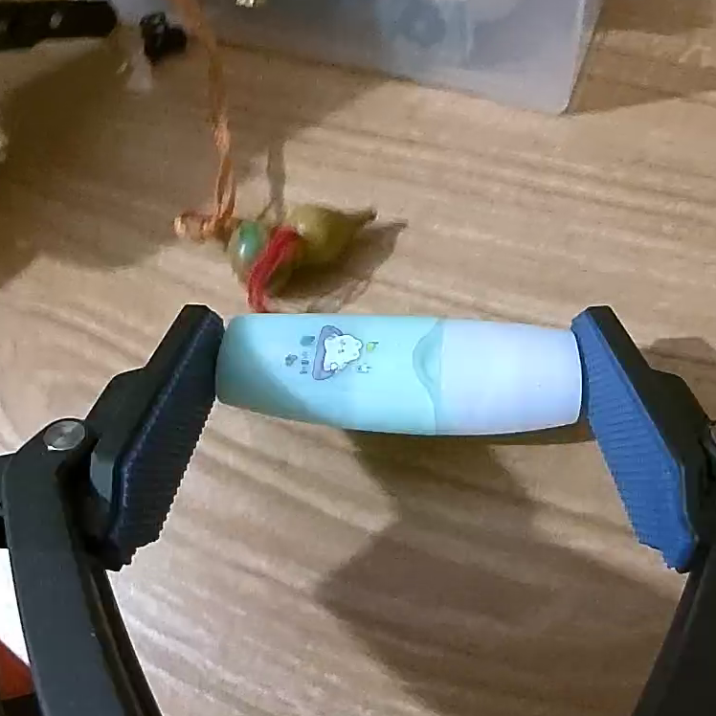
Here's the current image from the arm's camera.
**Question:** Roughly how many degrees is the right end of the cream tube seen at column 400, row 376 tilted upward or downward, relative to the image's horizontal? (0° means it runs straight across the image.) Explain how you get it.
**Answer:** Ends: right column 583, row 384; left column 218, row 355
Result: downward by 5 degrees

